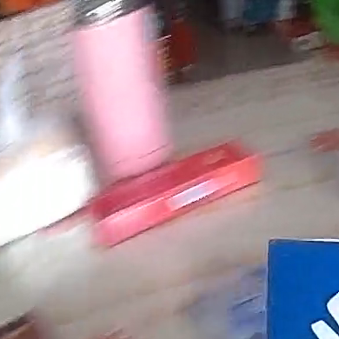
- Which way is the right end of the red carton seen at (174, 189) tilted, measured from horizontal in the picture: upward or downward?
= Up
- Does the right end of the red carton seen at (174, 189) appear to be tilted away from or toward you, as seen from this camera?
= Away
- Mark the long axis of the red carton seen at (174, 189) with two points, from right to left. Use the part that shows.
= (259, 154) and (91, 226)
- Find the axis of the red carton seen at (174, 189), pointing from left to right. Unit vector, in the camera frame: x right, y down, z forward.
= [0.90, -0.36, 0.25]
